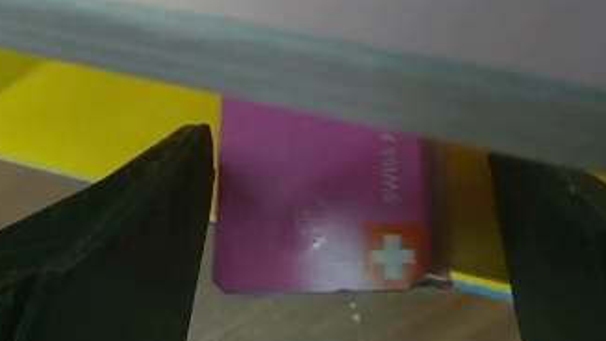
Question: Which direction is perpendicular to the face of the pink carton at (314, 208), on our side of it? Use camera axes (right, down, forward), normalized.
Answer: x=-0.22, y=-0.15, z=-0.96

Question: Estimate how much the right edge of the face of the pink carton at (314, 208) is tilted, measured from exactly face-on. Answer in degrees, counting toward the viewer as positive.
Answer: 12

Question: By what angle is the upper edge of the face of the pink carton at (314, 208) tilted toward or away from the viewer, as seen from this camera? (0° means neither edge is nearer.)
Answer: 6° away from the viewer

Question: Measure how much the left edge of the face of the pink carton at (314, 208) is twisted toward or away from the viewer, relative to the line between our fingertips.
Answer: 9° away from the viewer

